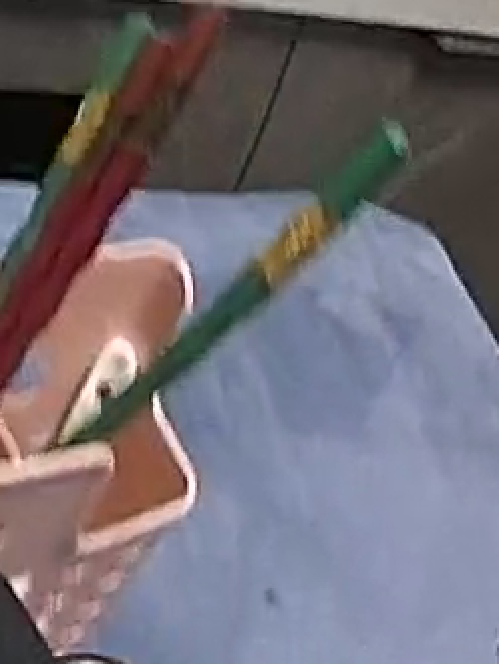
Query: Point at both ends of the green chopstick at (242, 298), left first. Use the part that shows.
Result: (67, 454) and (405, 130)
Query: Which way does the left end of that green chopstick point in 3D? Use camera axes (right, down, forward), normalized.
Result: (-0.69, 0.59, 0.42)
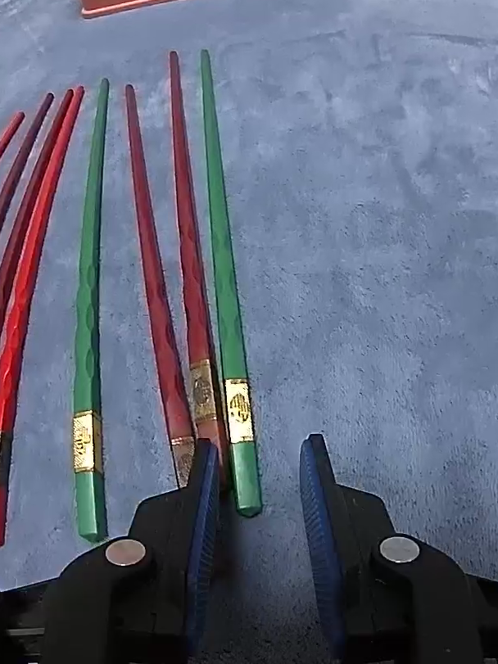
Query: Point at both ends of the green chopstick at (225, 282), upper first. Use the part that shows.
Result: (205, 50) and (250, 516)
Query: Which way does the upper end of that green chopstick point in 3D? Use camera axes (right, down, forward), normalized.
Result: (-0.10, -0.85, 0.51)
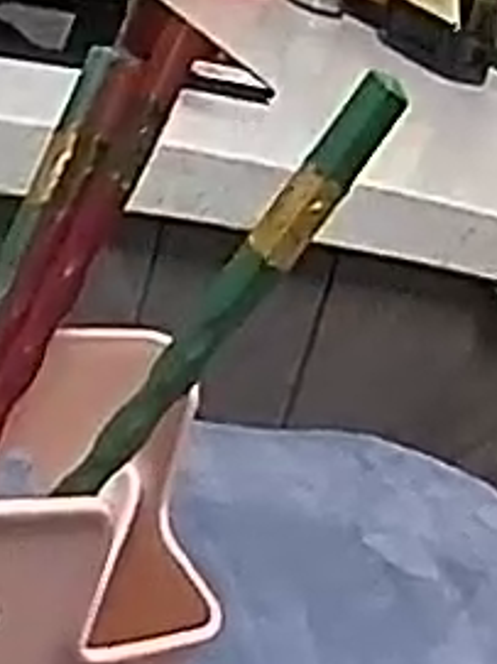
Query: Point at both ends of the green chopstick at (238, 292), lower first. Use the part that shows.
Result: (68, 499) and (395, 80)
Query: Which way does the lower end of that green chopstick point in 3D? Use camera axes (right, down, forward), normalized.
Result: (-0.64, 0.72, 0.28)
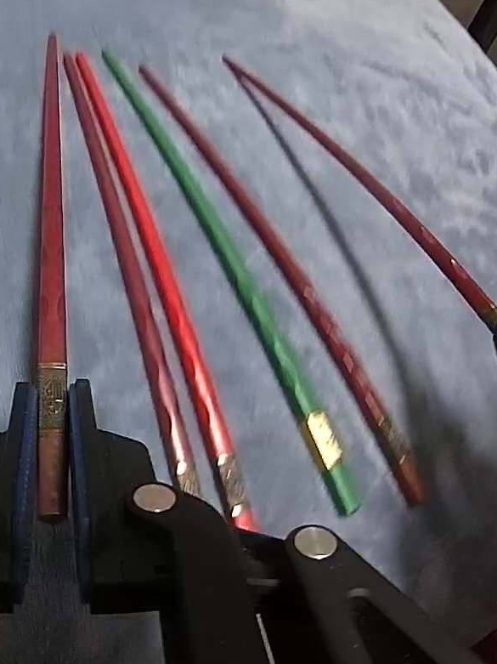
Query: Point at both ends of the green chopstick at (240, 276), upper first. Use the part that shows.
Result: (103, 49) and (351, 513)
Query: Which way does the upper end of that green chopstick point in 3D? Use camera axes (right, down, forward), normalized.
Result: (-0.45, -0.87, 0.22)
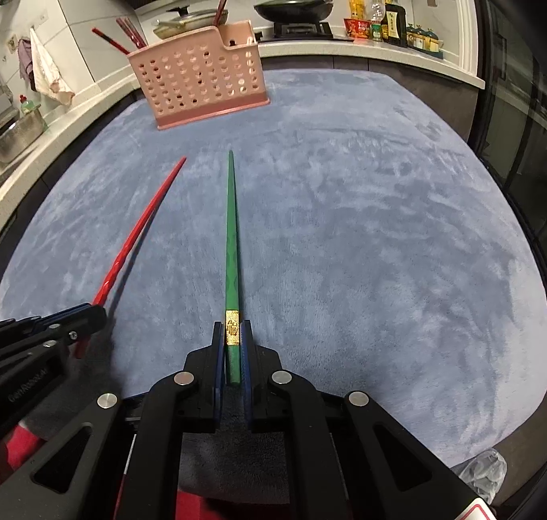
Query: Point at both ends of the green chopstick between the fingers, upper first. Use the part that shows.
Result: (230, 150) and (233, 385)
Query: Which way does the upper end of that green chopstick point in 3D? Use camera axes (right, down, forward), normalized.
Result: (-0.12, -0.75, 0.66)
